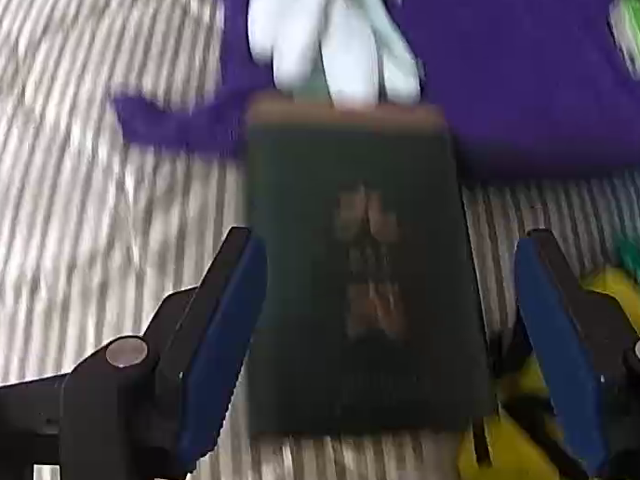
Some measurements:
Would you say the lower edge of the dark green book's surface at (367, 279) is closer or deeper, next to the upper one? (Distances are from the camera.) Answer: closer
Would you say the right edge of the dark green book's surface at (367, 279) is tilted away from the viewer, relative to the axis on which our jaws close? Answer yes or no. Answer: yes
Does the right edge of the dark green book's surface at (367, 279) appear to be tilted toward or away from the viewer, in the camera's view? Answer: away
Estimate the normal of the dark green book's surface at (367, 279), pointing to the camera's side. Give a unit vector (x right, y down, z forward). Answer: x=0.13, y=-0.37, z=-0.92
